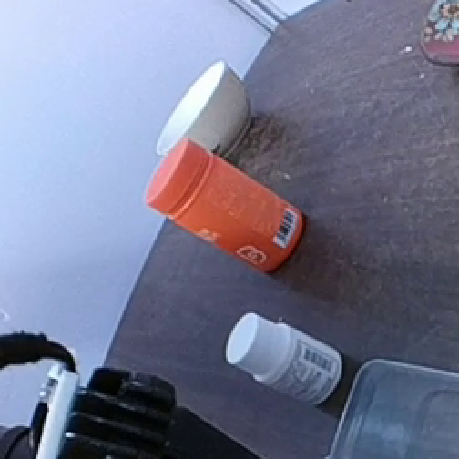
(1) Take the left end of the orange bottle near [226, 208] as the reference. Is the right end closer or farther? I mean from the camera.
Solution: Farther.
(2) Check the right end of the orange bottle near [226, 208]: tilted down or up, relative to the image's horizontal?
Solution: Down.
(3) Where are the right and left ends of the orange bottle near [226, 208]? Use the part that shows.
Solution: [295, 247] and [157, 169]
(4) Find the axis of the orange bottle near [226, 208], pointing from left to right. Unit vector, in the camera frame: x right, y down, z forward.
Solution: x=0.82, y=0.46, z=0.33
